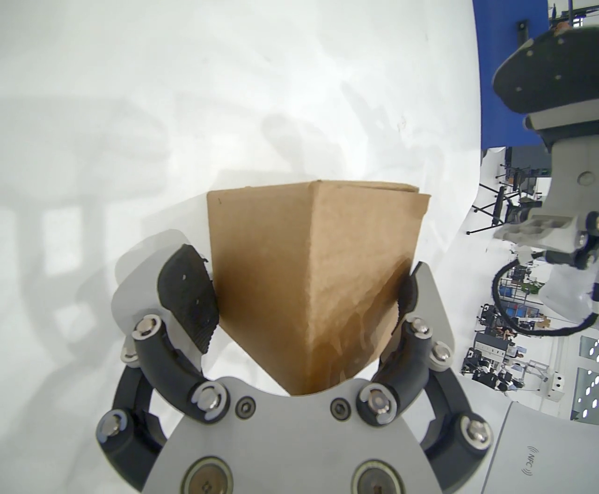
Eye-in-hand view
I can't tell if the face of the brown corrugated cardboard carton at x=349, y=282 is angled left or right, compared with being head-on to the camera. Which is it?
right
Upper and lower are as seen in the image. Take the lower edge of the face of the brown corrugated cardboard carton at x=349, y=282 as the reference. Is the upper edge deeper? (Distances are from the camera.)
no
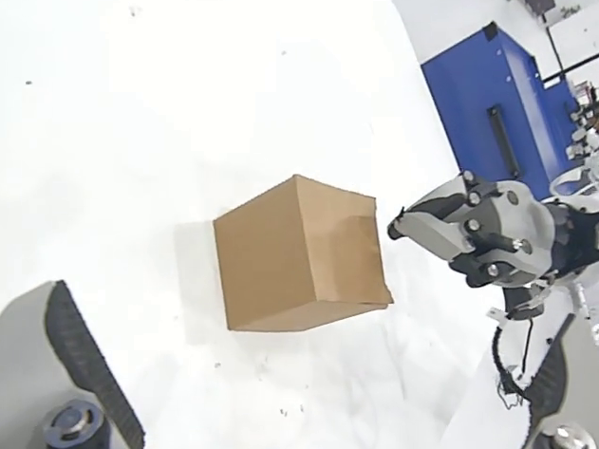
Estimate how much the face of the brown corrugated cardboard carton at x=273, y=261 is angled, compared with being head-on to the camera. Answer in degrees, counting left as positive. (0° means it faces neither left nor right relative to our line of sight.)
44
